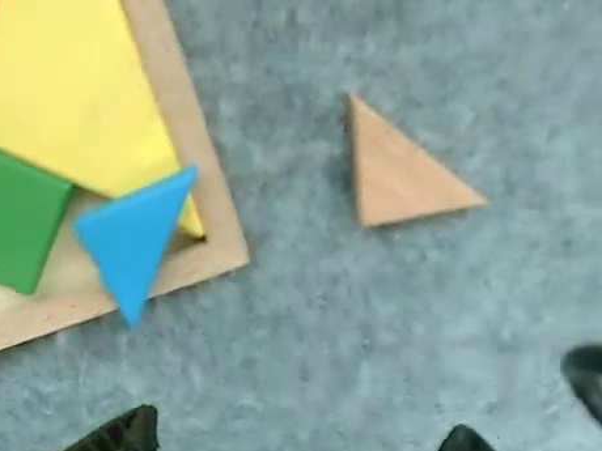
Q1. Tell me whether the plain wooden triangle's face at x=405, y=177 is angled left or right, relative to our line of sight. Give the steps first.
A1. Normal (right, down, forward): x=0.16, y=0.28, z=-0.95
Result: Right.

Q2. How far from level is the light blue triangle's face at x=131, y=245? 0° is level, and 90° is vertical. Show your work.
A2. Normal (right, down, forward): x=0.14, y=0.34, z=-0.93
Up: x=0.17, y=0.30, z=-0.94
Result: 3 degrees.

